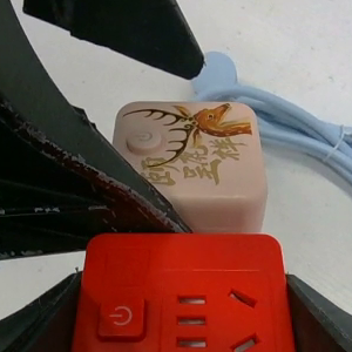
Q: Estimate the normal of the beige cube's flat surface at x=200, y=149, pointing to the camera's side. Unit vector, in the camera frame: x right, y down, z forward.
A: x=0.00, y=-0.68, z=-0.73
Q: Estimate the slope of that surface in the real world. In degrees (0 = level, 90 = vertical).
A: 21°
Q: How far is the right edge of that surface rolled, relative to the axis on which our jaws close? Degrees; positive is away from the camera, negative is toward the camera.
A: 1
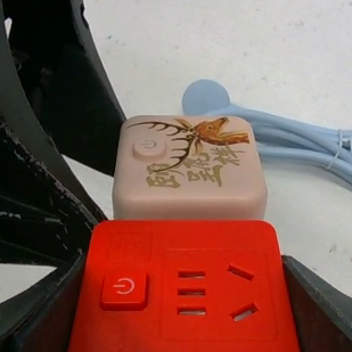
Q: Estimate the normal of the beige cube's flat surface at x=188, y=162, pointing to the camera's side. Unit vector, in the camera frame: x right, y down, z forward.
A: x=0.01, y=-0.74, z=-0.68
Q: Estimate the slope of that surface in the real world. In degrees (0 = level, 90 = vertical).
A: 23°
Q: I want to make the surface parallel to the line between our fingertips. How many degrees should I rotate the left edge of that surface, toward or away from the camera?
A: Turn it 2° away from the camera
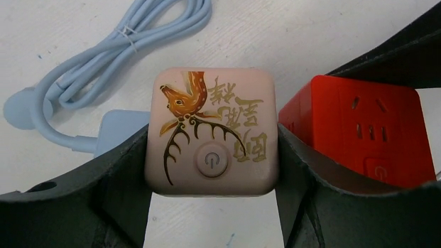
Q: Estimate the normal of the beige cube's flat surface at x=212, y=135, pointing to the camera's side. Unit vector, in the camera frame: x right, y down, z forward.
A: x=-0.03, y=-0.24, z=-0.97
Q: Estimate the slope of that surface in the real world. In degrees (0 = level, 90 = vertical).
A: 21°
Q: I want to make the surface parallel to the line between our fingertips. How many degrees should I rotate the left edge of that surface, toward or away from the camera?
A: 0°
